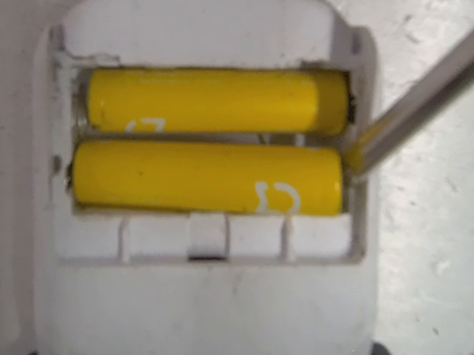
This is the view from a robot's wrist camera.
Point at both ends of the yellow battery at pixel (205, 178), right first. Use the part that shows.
(342, 182) and (71, 173)

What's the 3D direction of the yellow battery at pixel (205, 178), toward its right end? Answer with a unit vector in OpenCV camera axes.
x=1.00, y=0.02, z=0.04

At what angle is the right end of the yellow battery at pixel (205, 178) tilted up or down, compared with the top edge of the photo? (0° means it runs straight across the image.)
2 degrees down

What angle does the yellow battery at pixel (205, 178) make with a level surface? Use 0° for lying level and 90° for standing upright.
3 degrees

